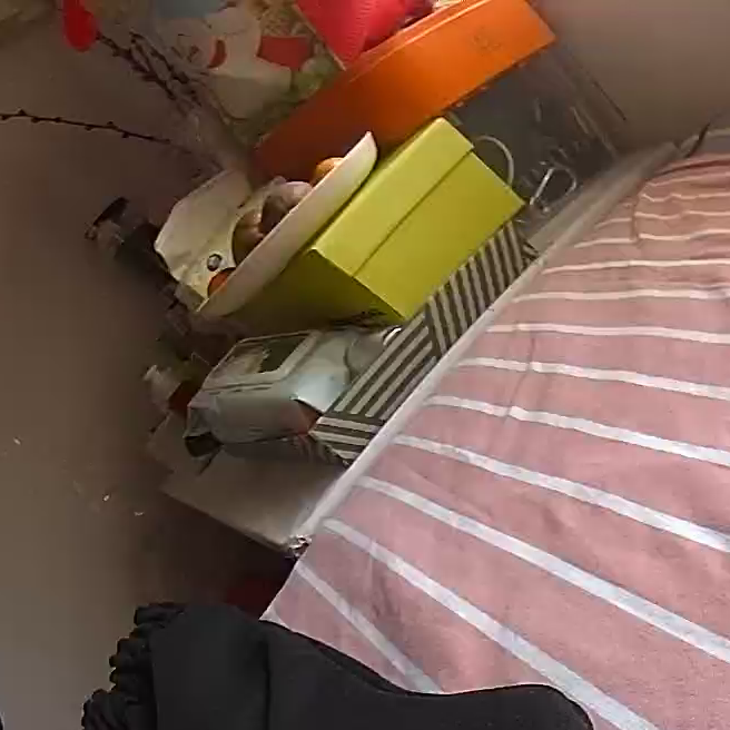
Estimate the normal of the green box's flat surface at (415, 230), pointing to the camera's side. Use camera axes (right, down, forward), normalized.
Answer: x=0.40, y=-0.04, z=-0.92
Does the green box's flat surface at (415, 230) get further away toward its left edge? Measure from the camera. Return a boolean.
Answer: false
